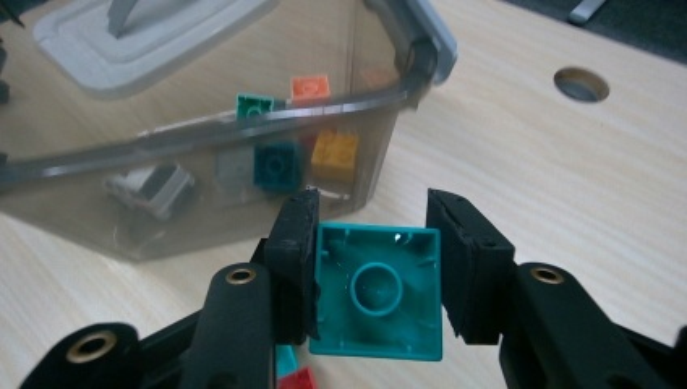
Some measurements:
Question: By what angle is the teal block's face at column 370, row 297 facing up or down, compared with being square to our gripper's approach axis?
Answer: 34° up.

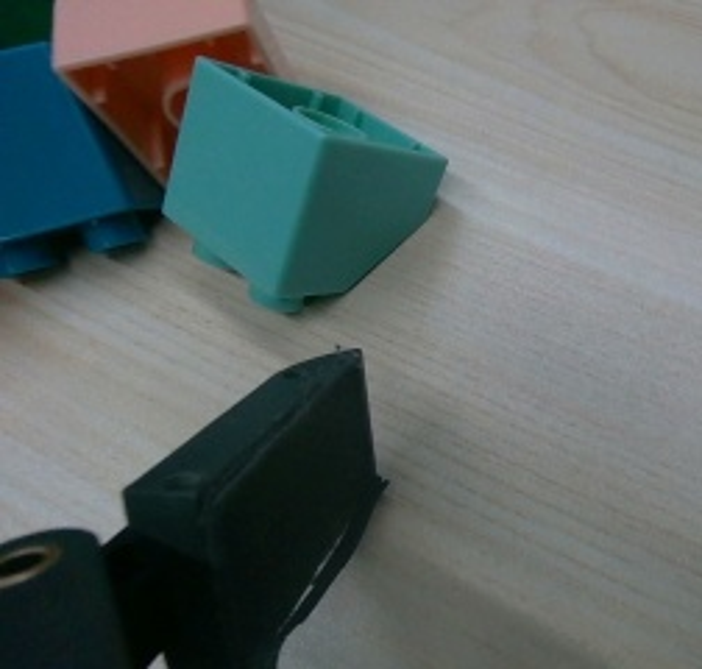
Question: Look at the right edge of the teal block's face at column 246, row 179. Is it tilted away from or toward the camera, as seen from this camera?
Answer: Toward.

